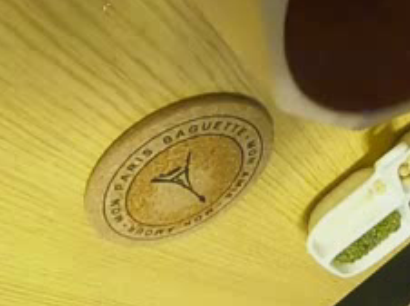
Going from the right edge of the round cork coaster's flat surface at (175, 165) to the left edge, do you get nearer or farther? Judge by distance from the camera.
Nearer.

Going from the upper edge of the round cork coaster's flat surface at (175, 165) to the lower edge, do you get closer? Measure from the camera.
No.

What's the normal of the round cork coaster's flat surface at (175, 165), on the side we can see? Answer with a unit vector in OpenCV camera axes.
x=0.54, y=0.63, z=-0.56

